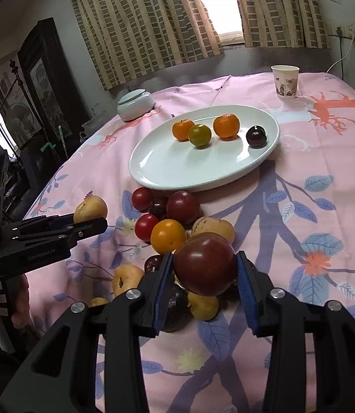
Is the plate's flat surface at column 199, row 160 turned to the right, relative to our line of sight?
no
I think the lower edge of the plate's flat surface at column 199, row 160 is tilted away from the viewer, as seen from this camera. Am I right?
no
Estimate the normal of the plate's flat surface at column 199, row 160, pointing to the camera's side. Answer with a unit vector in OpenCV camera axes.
[-0.35, -0.64, -0.69]
